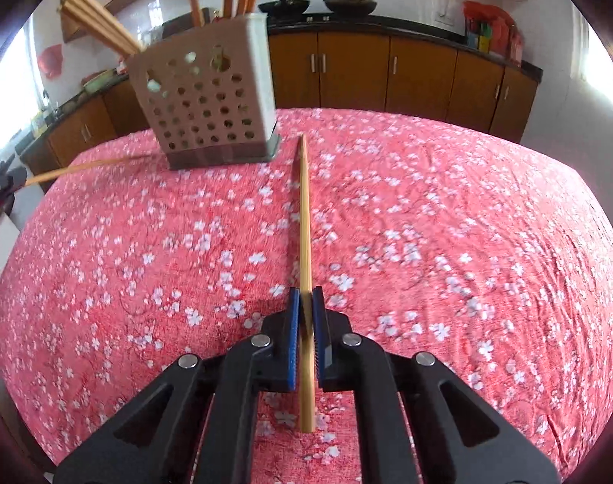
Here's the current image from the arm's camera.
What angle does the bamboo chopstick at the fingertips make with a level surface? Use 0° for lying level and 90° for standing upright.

1 deg

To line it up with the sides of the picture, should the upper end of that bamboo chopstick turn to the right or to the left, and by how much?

Turn it 1 deg to the right

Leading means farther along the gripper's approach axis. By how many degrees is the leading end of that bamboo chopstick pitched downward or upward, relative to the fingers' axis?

35 deg upward

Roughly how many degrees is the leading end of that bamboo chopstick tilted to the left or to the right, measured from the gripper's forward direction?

1 deg to the left

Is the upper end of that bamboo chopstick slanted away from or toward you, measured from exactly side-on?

Away from me

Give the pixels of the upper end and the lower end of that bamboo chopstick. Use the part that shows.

column 303, row 134 and column 308, row 432

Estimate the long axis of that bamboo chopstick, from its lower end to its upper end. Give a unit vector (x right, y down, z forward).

(-0.01, -0.78, 0.62)

